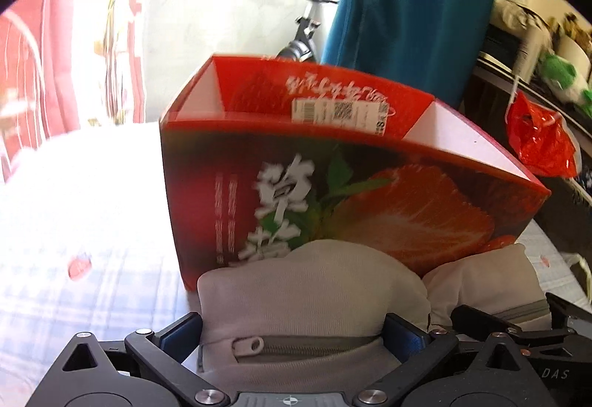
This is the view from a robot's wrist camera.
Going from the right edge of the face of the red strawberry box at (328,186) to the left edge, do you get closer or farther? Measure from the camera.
closer
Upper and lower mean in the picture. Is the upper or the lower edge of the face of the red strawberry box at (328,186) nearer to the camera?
upper
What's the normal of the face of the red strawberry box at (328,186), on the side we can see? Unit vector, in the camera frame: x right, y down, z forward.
[0.15, 0.61, -0.78]
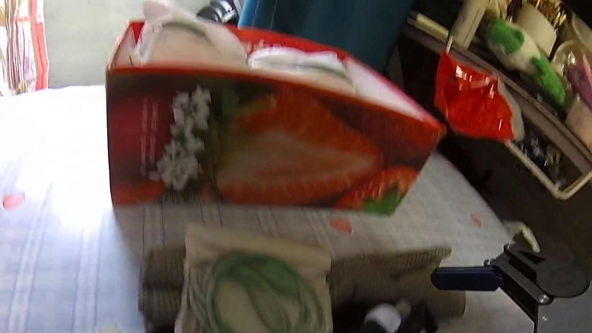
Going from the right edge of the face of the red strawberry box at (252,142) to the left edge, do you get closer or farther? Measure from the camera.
closer
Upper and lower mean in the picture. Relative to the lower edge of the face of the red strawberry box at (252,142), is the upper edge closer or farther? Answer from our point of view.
closer
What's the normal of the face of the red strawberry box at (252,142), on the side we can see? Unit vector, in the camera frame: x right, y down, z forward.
[0.31, 0.57, -0.76]
